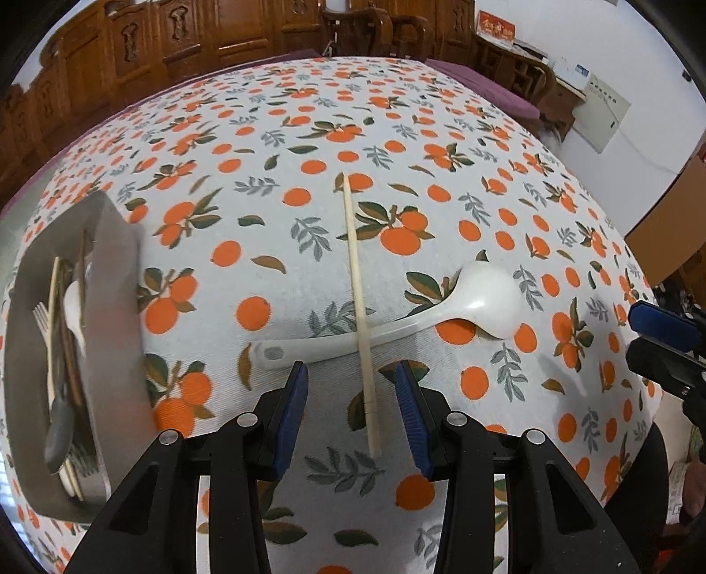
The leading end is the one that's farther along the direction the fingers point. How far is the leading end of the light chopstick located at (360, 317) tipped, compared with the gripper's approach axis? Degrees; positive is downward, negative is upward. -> -49
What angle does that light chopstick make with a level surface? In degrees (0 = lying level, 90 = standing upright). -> 0 degrees.
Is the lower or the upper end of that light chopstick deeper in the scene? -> Upper.
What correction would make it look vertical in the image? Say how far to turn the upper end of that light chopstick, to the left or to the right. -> Turn it right by 6 degrees.
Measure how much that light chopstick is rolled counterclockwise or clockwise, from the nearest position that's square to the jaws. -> CCW by 7 degrees.
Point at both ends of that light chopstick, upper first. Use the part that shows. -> (344, 175) and (375, 458)
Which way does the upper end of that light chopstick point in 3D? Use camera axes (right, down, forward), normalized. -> (-0.09, -0.88, 0.47)
